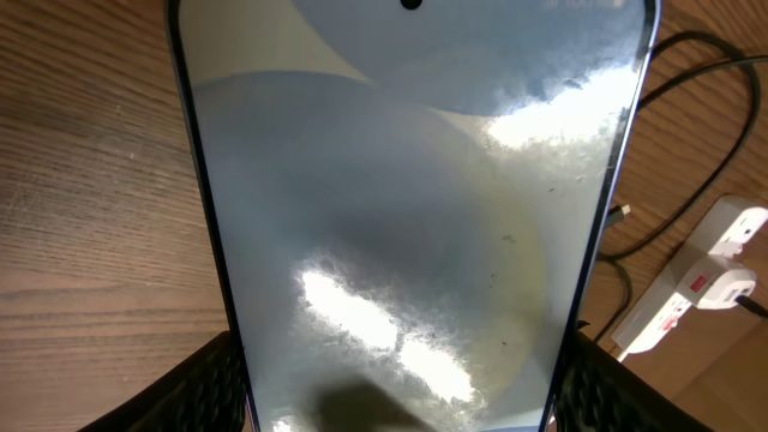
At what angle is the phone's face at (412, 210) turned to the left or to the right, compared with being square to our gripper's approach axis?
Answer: 0 degrees
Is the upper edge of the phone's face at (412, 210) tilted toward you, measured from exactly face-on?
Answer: Yep
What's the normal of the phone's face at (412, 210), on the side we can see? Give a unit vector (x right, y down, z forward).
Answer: (-0.01, 0.41, -0.91)
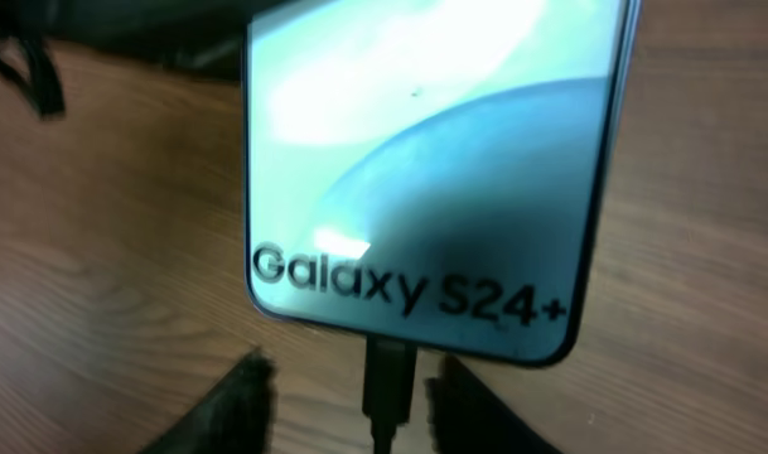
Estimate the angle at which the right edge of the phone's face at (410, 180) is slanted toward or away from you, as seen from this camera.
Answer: 11 degrees toward
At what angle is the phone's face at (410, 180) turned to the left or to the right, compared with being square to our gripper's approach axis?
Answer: 17 degrees left
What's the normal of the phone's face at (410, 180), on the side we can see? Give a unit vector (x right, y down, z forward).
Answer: (-0.25, 0.22, -0.94)
